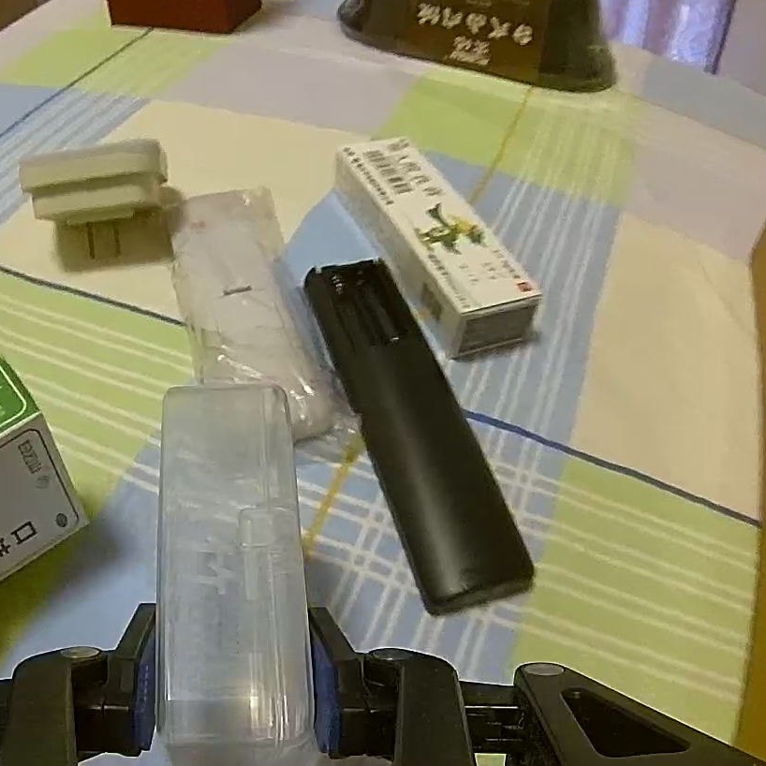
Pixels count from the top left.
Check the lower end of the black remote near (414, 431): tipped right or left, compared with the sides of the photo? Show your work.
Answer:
Ends: lower (486, 606); upper (333, 259)
Result: right
